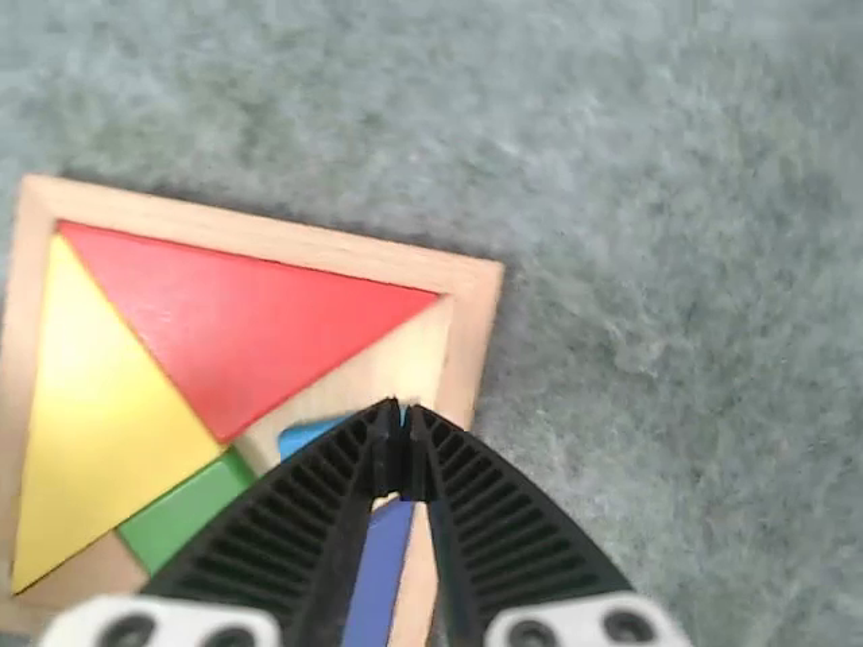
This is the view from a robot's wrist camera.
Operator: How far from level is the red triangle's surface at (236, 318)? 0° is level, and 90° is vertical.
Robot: 1°
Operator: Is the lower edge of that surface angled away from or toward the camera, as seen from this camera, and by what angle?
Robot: 8° away from the camera
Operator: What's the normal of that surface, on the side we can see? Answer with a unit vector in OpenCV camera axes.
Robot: (0.01, 0.14, -0.99)
